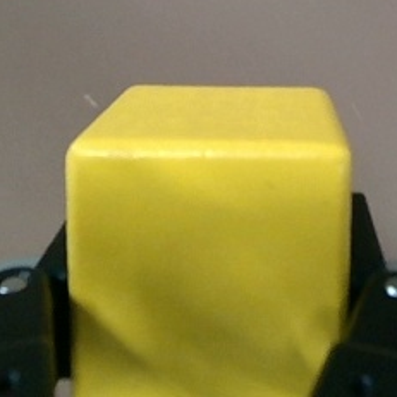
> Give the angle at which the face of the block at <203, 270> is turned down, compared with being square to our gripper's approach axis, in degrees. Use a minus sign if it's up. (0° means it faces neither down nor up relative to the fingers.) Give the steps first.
Normal (right, down, forward): (-0.08, 0.36, -0.93)
Fingers: (0.09, -0.41, 0.91)
Result: -3
